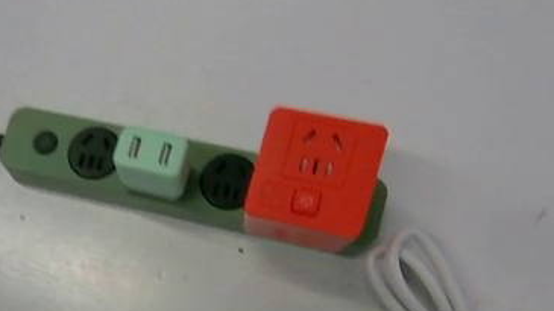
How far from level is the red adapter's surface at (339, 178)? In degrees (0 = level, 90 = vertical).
6°
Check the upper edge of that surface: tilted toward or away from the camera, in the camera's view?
away from the camera
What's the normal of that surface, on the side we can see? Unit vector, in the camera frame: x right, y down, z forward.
[0.07, -0.29, -0.95]
